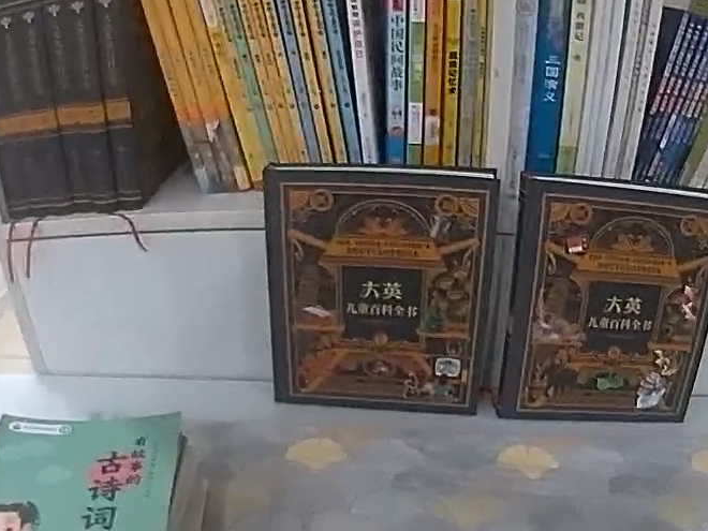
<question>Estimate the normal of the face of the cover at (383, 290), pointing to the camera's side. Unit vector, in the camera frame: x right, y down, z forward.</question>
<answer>x=-0.10, y=0.37, z=-0.92</answer>
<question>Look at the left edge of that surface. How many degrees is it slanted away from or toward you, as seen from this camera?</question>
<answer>away by 4 degrees</answer>
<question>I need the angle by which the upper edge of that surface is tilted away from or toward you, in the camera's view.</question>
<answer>toward by 24 degrees</answer>
